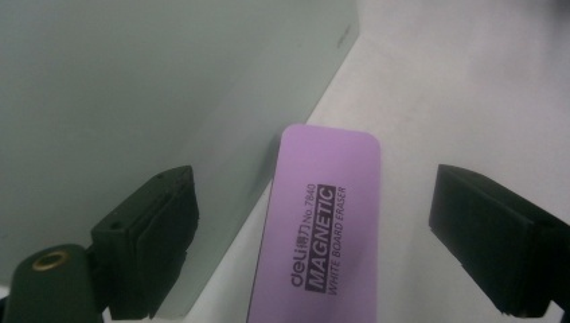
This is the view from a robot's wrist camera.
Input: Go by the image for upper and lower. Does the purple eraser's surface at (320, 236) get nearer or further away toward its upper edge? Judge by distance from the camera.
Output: Further away
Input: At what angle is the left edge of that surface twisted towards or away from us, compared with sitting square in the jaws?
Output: Towards us by 1 degree
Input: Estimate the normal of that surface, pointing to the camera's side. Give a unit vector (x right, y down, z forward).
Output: (0.02, -0.42, -0.91)
